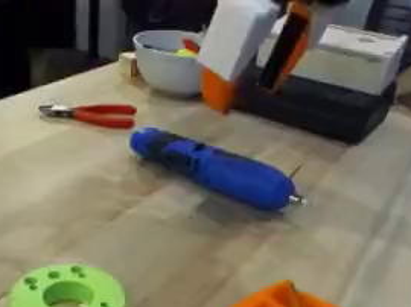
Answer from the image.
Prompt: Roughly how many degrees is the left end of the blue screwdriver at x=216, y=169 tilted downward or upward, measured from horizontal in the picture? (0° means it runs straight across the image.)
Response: 22 degrees upward

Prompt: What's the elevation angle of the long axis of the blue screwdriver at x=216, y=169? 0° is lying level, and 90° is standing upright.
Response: 1 degree

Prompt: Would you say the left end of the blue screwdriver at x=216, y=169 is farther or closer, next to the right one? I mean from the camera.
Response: farther

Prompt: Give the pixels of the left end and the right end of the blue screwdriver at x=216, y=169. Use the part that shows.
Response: x=132, y=134 and x=301, y=203

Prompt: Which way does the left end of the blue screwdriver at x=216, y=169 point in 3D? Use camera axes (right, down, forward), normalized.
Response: (-0.79, -0.31, 0.53)

